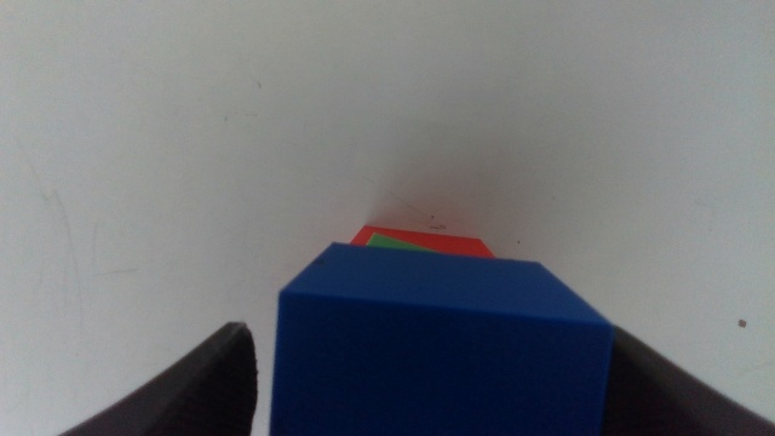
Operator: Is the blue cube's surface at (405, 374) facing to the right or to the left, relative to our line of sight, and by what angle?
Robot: Right by 2 deg
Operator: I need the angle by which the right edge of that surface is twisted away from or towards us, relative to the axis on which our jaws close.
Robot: 0 deg
